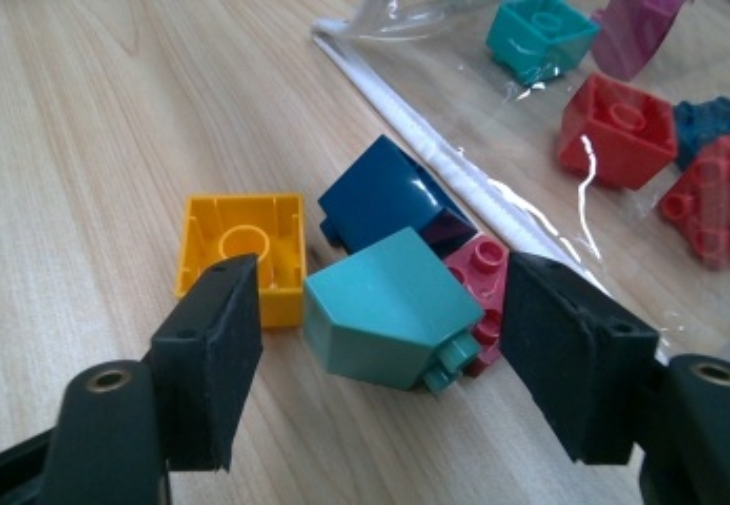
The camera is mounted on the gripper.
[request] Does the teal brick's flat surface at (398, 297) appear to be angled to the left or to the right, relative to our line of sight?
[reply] Right
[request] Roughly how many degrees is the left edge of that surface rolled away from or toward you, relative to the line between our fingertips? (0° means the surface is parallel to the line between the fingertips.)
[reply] Toward by 3°
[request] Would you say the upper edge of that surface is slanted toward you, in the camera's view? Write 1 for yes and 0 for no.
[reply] 0
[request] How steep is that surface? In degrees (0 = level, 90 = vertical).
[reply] 2°
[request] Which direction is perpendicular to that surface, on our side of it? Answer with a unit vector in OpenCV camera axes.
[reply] x=0.09, y=-0.52, z=-0.85
